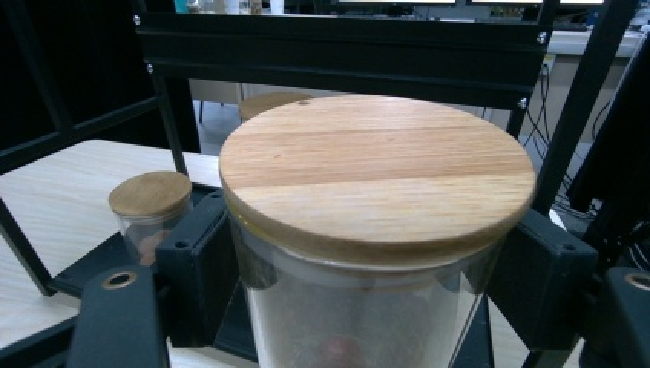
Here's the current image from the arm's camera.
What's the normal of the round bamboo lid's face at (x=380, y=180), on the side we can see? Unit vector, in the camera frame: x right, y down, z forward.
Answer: x=0.01, y=-0.82, z=-0.57
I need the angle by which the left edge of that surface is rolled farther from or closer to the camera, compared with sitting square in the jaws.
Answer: 0°.
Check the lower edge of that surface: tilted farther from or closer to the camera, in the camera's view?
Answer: Closer to the camera.
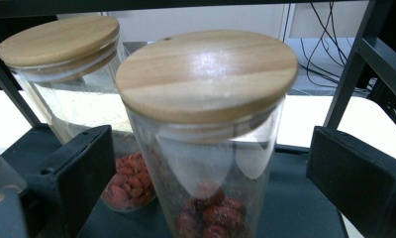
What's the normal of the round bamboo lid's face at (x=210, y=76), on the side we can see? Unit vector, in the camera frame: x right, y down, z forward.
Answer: x=-0.08, y=-0.76, z=-0.65
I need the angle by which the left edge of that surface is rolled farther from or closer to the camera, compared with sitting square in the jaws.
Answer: Farther from the camera by 6°.
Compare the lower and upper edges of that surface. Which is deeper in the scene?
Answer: The upper edge.
